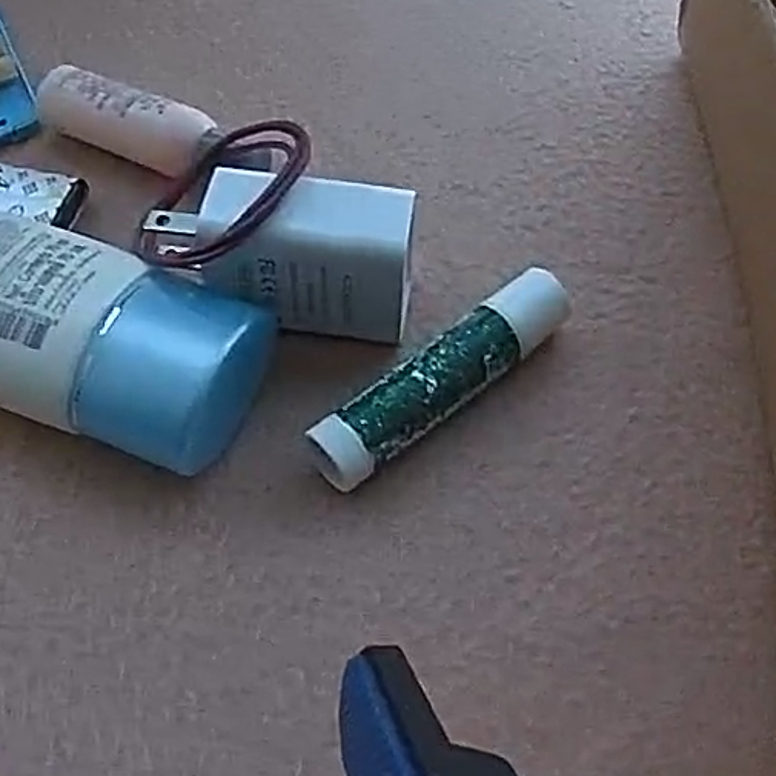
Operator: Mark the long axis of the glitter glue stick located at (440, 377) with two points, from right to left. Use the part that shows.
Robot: (561, 285) and (318, 467)
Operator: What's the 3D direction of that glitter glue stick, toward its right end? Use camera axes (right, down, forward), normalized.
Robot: [0.76, -0.55, 0.34]
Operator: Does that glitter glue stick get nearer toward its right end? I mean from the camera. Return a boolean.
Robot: False
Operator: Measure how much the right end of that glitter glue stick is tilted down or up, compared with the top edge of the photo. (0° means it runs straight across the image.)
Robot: 37° up
